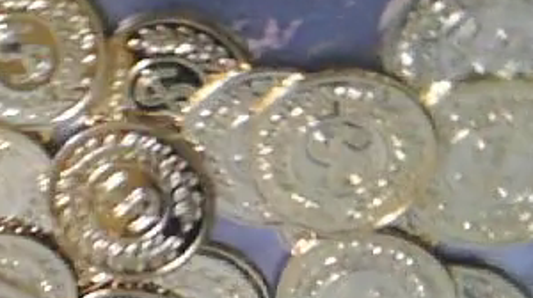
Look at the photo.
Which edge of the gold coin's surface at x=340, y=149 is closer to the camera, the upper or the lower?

Upper

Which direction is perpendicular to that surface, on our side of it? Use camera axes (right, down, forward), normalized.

(0.05, 0.35, -0.94)

